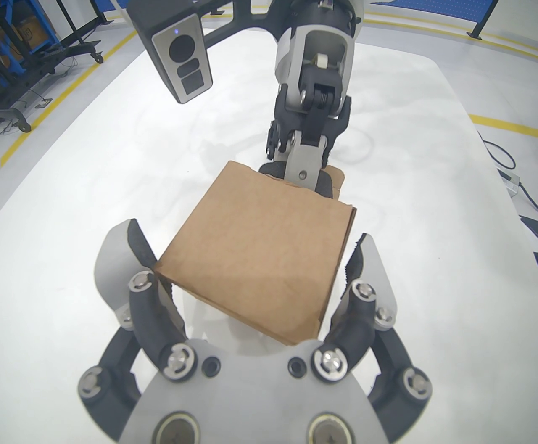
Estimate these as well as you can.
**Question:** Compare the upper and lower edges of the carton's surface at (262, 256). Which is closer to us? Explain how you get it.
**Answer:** Normal (right, down, forward): [0.06, -0.47, -0.88]
Result: Lower

